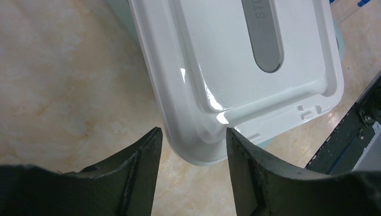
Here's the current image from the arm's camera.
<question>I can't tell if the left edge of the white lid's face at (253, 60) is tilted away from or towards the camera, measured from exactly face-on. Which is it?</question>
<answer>towards</answer>
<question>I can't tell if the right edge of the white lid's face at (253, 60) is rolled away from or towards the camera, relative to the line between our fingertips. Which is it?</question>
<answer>away</answer>
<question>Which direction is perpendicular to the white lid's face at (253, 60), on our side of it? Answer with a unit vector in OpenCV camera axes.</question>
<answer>[0.38, 0.02, -0.92]</answer>
